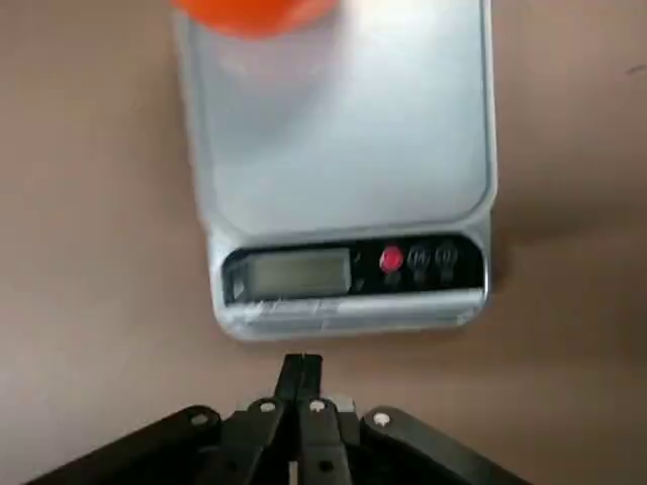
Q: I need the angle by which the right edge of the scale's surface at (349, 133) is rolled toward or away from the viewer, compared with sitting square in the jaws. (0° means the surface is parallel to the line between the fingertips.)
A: Away by 1°.
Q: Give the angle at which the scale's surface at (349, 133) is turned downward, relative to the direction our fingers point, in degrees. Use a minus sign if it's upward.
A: 1
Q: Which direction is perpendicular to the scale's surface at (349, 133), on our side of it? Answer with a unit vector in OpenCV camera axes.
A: x=-0.01, y=0.12, z=-0.99
